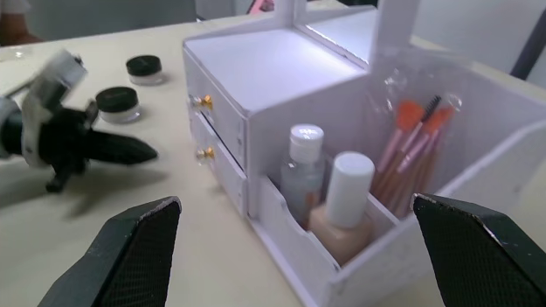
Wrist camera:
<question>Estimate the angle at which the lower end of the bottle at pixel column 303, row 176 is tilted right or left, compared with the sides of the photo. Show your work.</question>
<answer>Ends: lower column 298, row 227; upper column 307, row 124
Result: 5° left.</answer>
